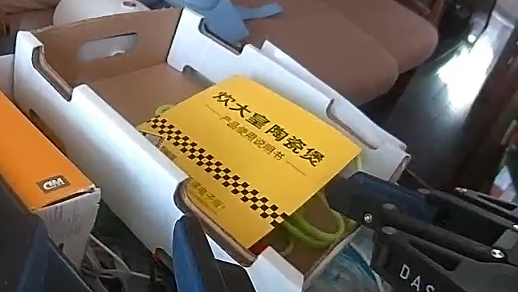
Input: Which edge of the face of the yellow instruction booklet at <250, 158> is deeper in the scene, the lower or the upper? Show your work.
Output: Normal (right, down, forward): x=0.06, y=-0.73, z=-0.68
Result: the upper edge
